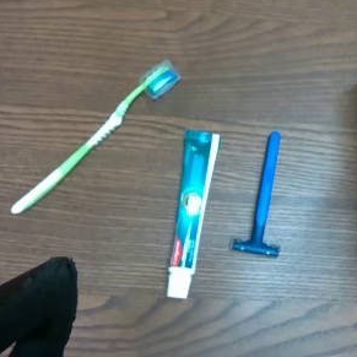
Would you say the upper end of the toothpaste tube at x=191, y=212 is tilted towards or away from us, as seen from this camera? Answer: Away from us.
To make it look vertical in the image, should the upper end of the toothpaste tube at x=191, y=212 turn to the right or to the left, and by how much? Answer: Turn it 9 degrees to the left.
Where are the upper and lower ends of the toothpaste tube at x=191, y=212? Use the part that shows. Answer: x=204, y=132 and x=177, y=298
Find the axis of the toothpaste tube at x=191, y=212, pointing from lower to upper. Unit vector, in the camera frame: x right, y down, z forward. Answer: [0.16, -0.96, 0.21]
